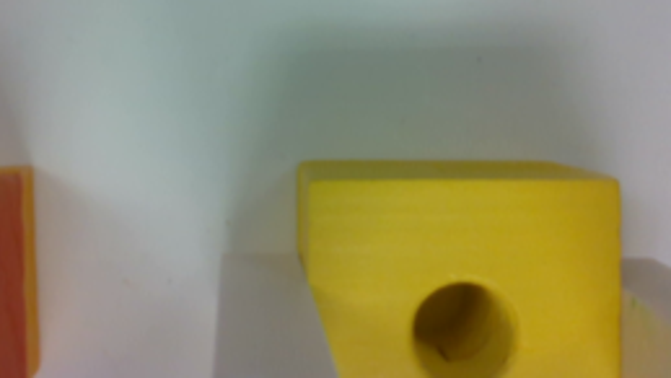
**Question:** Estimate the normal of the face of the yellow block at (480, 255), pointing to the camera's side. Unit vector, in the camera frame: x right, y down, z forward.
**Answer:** [0.10, 0.17, -0.98]

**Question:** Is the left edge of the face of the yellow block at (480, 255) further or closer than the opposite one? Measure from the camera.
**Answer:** Closer

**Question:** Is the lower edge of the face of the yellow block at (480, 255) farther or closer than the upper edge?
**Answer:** Farther

